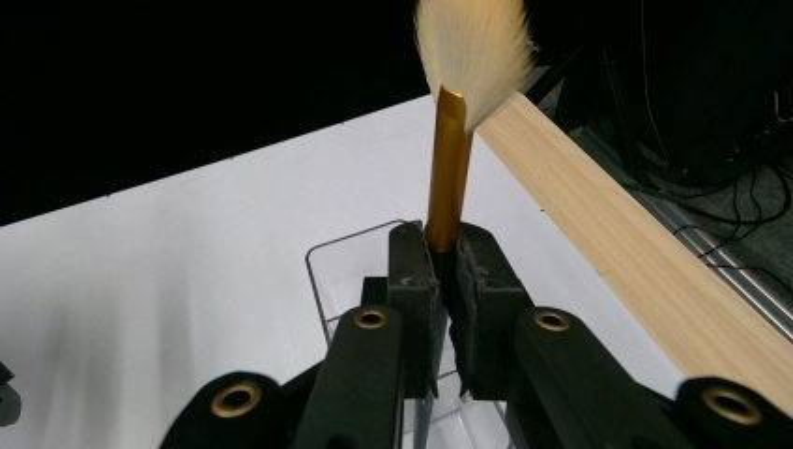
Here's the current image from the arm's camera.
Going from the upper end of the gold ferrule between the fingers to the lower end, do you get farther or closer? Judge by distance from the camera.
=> farther
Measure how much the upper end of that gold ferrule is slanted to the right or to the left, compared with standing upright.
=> 3° to the right
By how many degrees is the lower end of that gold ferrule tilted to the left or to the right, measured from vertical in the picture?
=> 5° to the left
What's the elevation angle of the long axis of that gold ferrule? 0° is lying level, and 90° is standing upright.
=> 65°
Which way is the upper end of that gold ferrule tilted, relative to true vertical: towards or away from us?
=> away from us
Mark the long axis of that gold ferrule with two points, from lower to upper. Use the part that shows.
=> (442, 252) and (457, 87)
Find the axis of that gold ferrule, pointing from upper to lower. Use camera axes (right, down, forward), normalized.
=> (-0.02, 0.89, 0.45)
